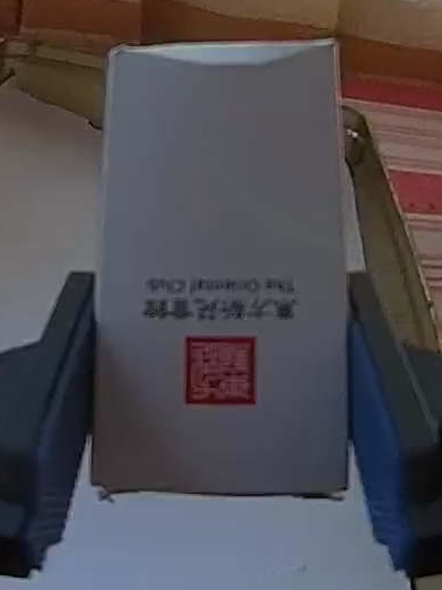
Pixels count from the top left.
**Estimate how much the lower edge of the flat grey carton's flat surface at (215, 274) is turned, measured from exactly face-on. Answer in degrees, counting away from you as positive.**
-7

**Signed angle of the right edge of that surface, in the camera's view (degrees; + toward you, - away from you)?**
5

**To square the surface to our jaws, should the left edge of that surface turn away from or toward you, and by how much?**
Turn it toward me by 6°.

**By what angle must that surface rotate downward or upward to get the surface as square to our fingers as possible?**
Turn it down by 35°.

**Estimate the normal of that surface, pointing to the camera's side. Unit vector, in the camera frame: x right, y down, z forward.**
x=-0.08, y=-0.09, z=-0.99

